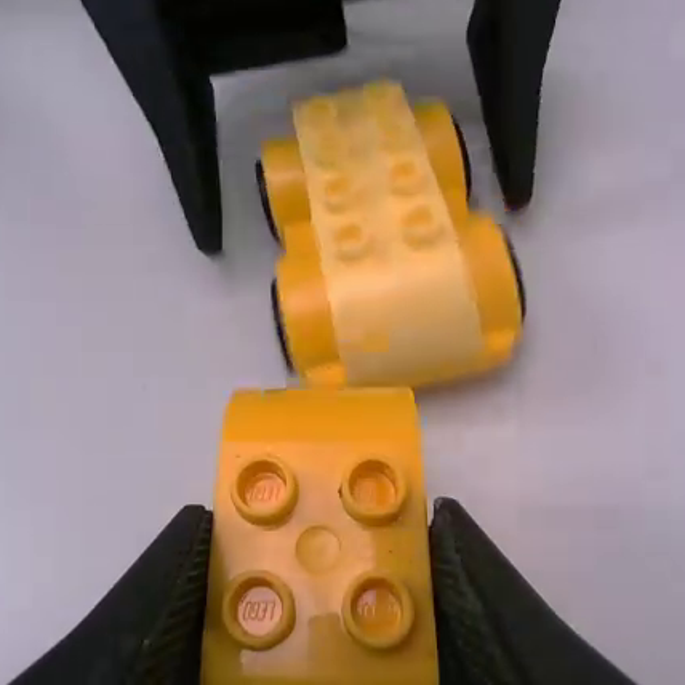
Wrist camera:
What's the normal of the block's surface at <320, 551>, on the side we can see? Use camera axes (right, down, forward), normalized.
x=-0.05, y=-0.48, z=-0.87
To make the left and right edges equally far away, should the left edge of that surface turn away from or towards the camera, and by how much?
turn it 5 degrees towards the camera
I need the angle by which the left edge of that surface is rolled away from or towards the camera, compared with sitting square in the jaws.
4 degrees away from the camera
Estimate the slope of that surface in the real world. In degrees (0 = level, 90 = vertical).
7 degrees
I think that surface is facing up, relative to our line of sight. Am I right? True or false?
true
